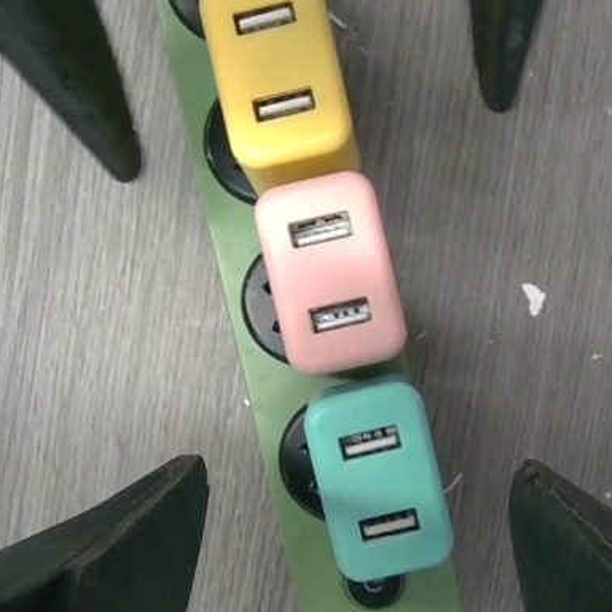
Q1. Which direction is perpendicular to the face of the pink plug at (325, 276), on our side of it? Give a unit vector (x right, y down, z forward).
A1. [-0.07, -0.07, -0.99]

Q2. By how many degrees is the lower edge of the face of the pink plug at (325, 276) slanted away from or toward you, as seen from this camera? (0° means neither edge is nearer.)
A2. 6° toward

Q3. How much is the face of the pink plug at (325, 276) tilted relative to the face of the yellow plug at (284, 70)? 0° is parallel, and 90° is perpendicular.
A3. 1°

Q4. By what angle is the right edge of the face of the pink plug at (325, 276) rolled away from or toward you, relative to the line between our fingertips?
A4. 0°

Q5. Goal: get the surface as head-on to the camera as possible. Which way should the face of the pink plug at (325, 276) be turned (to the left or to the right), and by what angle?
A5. Turn it 3° right

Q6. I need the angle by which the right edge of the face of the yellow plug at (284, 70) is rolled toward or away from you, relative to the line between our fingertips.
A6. 1° away

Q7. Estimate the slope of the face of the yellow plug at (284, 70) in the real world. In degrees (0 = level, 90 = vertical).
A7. 1°

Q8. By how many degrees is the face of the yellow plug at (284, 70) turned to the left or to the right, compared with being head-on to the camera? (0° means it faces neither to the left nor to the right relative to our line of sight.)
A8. 5° left

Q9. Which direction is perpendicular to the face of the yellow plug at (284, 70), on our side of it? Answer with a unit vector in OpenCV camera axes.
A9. [-0.06, -0.06, -1.00]

